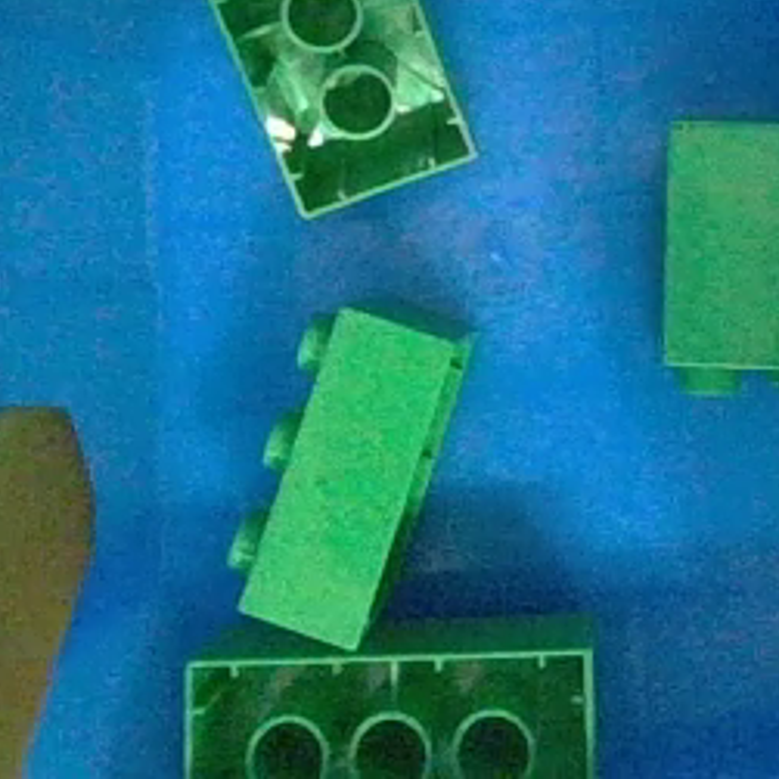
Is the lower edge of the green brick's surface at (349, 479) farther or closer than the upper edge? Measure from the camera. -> Farther.
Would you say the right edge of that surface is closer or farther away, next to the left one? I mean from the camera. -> Closer.
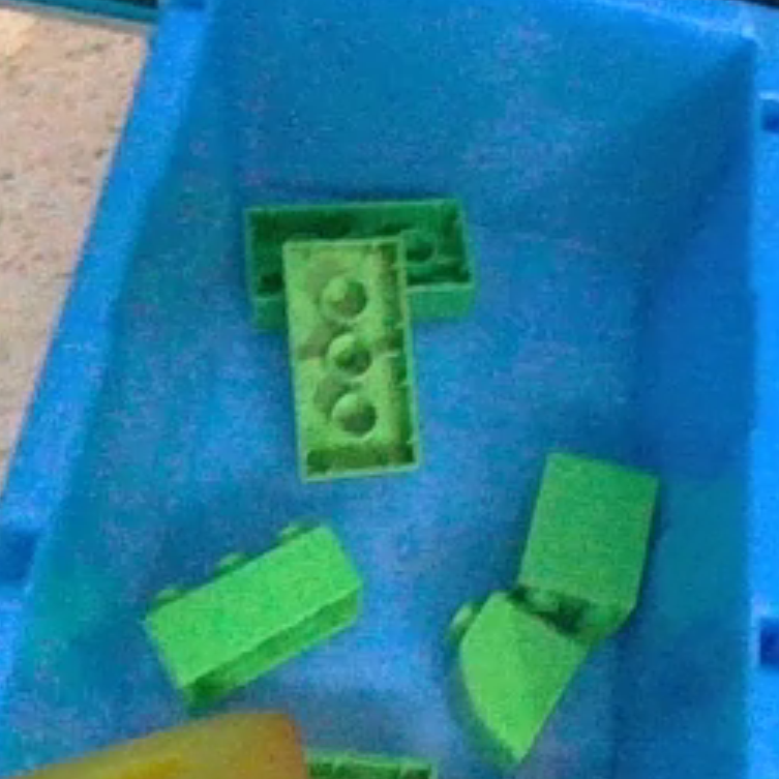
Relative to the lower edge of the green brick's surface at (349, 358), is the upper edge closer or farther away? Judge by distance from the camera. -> Farther away.
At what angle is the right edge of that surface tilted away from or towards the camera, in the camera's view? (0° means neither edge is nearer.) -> Away from the camera by 2 degrees.
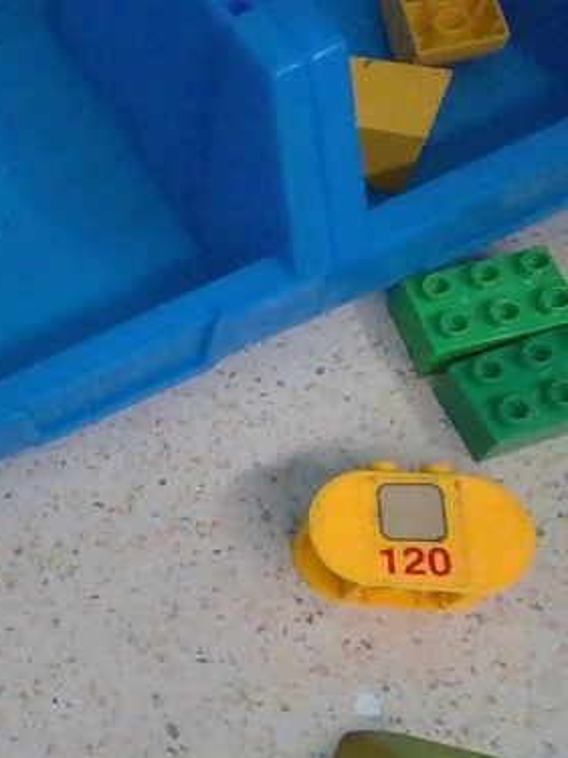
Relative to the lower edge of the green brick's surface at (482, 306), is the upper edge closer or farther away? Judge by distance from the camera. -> Farther away.
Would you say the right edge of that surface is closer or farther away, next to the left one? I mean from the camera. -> Farther away.
